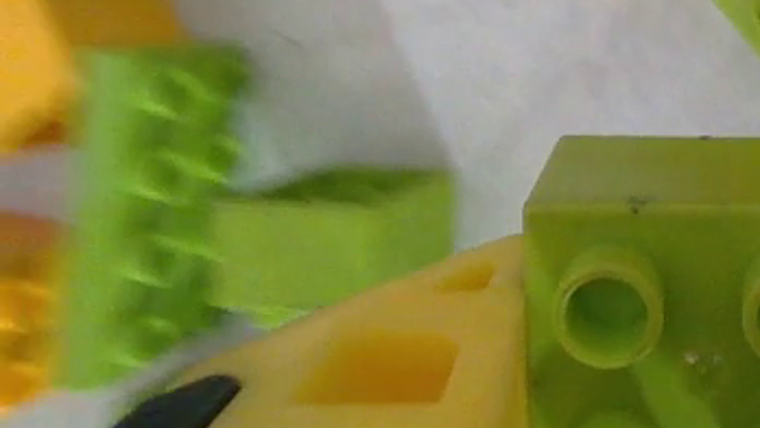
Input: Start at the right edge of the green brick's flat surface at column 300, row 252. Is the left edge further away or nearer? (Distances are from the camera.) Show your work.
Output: Normal (right, down, forward): x=-0.50, y=0.21, z=-0.84
Result: Further away
